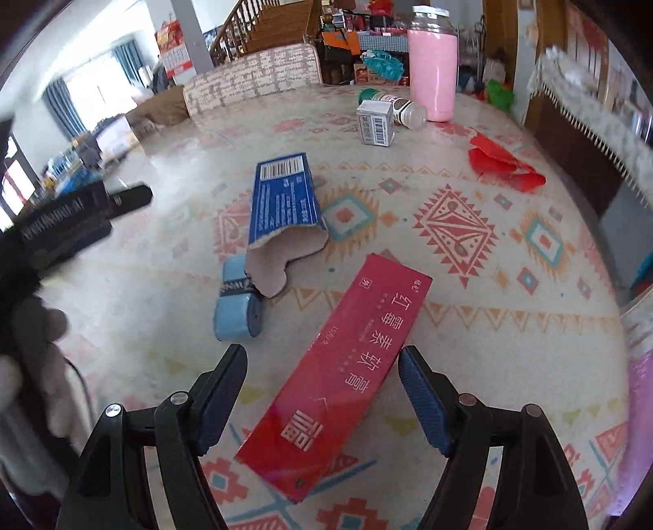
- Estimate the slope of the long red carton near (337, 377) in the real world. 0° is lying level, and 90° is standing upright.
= 0 degrees
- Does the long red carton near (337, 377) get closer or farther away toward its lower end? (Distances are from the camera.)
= closer
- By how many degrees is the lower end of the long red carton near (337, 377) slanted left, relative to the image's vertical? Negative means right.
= 31
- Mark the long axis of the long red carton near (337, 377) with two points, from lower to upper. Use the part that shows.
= (265, 485) and (401, 261)
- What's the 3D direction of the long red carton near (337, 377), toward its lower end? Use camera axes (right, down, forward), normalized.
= [-0.51, 0.73, -0.45]
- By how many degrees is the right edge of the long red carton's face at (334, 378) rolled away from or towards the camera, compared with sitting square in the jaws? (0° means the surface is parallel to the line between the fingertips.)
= towards by 7 degrees
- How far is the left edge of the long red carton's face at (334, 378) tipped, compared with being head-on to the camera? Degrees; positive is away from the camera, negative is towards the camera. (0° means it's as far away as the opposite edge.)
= 4
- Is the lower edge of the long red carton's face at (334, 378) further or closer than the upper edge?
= closer
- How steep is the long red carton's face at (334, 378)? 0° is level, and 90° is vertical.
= 3 degrees
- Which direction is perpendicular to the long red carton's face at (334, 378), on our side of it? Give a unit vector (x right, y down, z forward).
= [-0.10, -0.57, -0.81]
